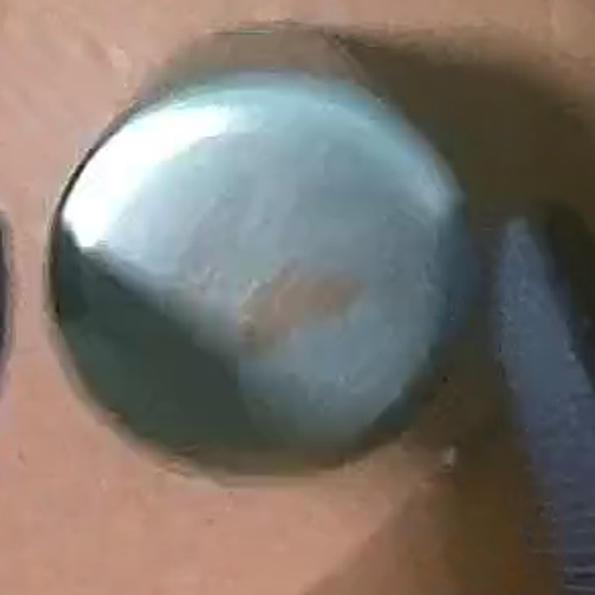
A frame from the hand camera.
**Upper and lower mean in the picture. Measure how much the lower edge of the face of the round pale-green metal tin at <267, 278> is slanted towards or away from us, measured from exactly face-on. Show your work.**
Normal (right, down, forward): x=0.03, y=0.23, z=-0.97
Result: away by 13 deg

